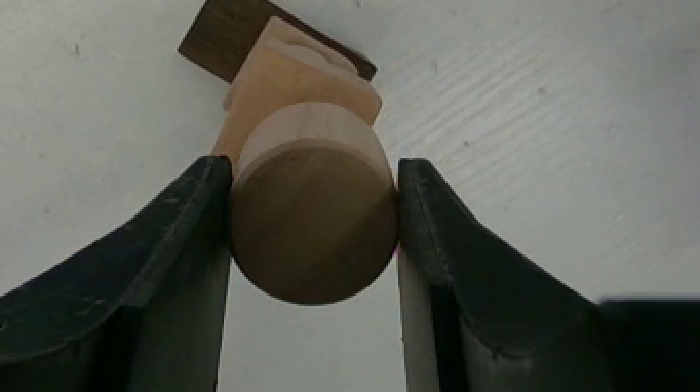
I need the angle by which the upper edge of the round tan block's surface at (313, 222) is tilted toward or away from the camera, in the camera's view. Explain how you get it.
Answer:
Normal (right, down, forward): [0.04, 0.37, -0.93]
Result: 24° toward
